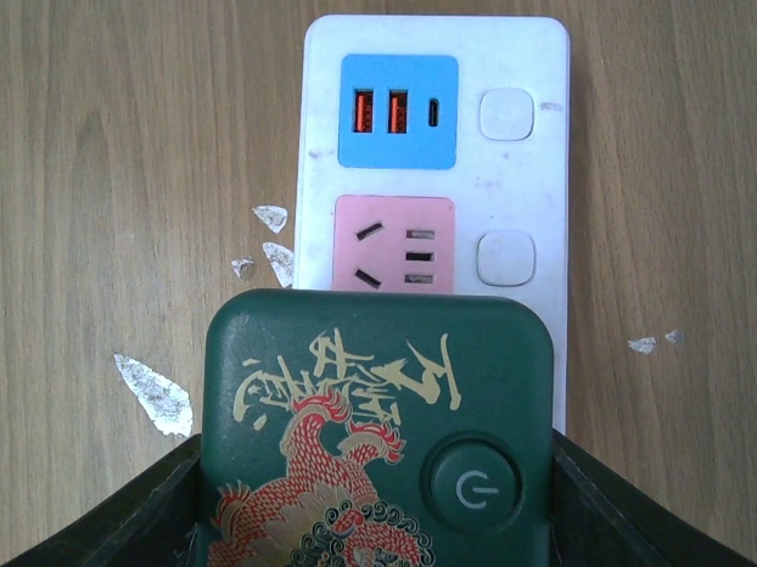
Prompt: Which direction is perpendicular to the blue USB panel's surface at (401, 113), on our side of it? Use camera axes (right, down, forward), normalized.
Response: [-0.03, -0.09, -1.00]

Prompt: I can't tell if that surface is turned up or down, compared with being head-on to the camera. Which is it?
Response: up

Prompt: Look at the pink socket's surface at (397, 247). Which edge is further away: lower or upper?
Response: the upper edge

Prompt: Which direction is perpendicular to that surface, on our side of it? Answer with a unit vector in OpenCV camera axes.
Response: [-0.02, -0.09, -1.00]

